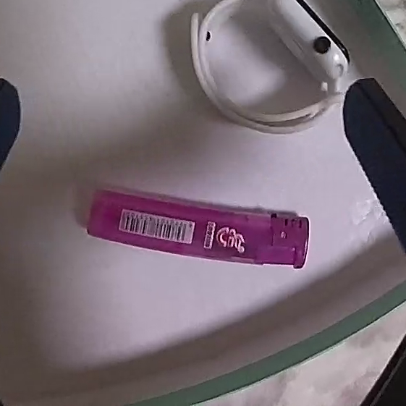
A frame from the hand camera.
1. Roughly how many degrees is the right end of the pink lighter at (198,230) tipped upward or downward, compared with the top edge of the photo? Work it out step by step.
Ends: right (309,240); left (88,209)
Result: Down by 8°.
